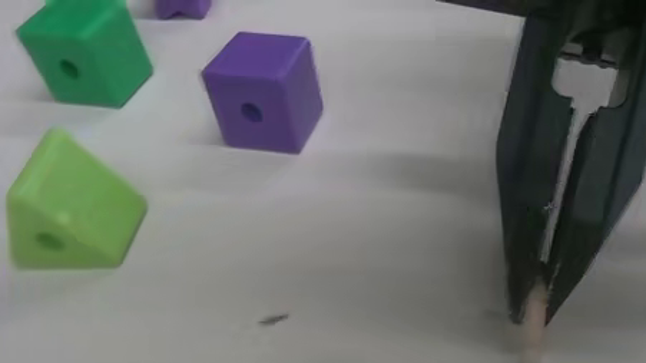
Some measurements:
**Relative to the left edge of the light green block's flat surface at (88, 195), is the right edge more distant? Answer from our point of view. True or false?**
true

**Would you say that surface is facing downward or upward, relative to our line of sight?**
up

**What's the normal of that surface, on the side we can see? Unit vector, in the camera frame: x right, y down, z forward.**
[0.78, -0.29, -0.55]

